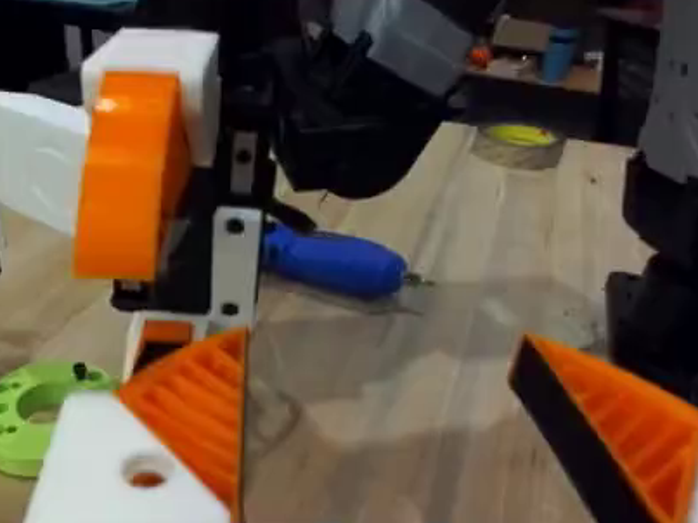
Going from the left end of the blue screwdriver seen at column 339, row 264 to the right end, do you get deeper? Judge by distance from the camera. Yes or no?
No
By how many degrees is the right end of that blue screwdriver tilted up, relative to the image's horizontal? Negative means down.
-12
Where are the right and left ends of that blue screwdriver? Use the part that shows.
column 419, row 281 and column 261, row 247
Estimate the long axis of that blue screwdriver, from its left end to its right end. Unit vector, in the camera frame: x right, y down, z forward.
[0.96, 0.21, -0.20]
